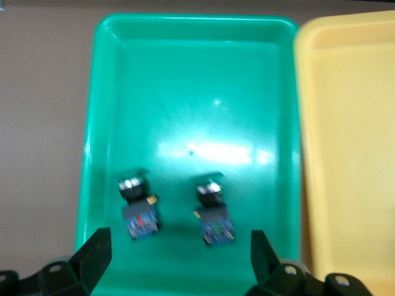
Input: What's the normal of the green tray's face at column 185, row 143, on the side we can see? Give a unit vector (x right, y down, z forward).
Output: [-0.06, -0.09, -0.99]
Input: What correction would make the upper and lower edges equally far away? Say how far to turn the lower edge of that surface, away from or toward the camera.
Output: Turn it 6 deg away from the camera.
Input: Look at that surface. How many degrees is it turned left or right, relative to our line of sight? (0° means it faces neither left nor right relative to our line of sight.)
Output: 6 deg left.
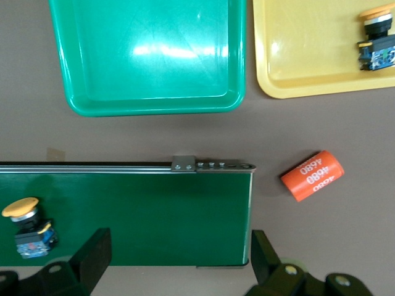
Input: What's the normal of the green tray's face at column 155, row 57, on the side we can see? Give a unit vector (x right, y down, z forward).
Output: [-0.01, 0.26, -0.97]
